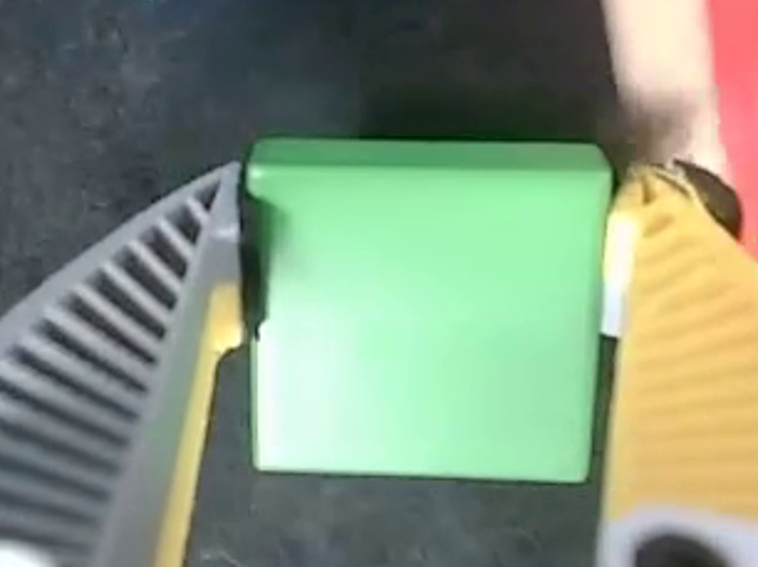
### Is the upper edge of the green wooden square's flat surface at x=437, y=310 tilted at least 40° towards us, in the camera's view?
no

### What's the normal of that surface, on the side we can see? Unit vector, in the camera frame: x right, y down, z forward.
x=-0.01, y=0.50, z=-0.86

